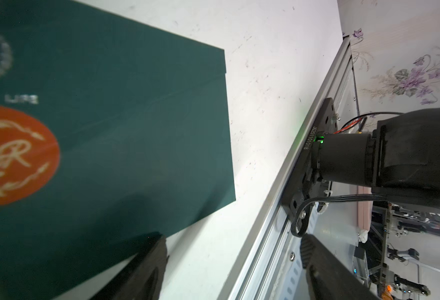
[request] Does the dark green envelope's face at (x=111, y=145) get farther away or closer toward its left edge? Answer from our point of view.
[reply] Closer
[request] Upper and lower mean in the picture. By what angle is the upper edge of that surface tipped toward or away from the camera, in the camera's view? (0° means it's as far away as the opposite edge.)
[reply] 2 degrees toward
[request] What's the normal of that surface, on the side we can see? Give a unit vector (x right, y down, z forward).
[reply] x=0.64, y=0.05, z=-0.76
